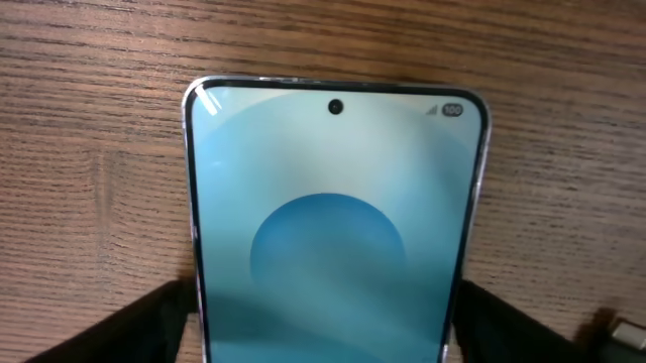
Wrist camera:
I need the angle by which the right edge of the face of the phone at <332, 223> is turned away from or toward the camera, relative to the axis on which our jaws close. toward the camera by 1°
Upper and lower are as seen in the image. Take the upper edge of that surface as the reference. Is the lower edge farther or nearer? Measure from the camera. farther
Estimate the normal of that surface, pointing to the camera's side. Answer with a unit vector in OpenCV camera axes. (-0.02, 0.28, -0.96)
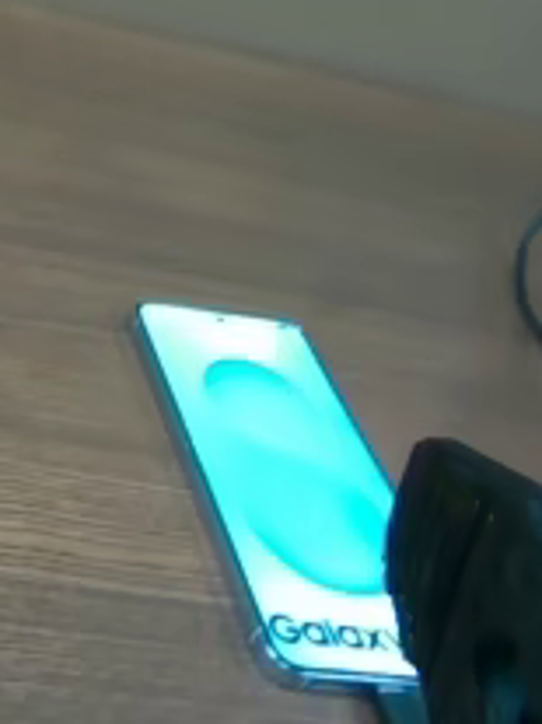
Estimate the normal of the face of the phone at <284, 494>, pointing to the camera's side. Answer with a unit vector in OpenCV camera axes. (0.41, -0.72, -0.56)
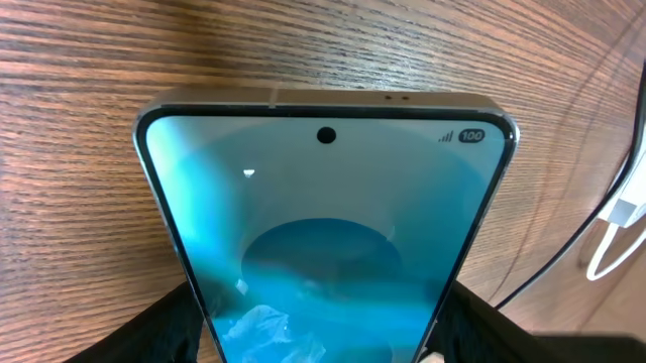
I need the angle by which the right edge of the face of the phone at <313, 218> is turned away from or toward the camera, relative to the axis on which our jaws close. away from the camera by 2°
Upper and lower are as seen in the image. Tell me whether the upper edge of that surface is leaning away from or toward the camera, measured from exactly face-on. toward the camera
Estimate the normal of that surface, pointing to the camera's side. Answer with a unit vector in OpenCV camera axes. (0.03, 0.57, -0.82)
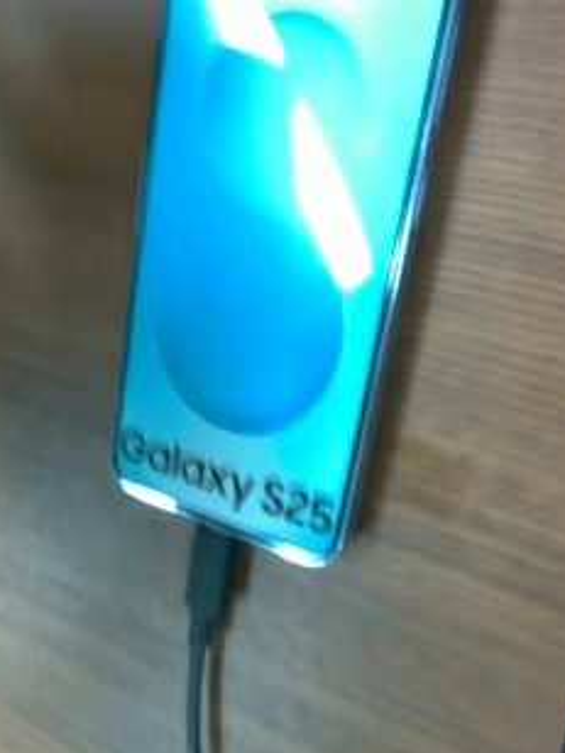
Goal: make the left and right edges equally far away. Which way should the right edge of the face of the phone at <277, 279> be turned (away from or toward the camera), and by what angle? turn it away from the camera by 29°
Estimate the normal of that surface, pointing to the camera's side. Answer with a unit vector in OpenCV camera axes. (-0.48, 0.11, -0.87)
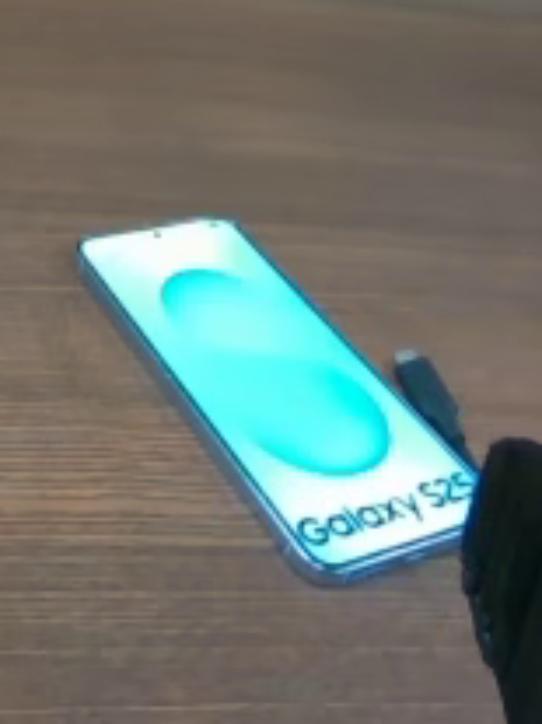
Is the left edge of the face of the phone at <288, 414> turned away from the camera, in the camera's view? no
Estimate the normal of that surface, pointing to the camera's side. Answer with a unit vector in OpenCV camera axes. (0.27, -0.72, -0.65)
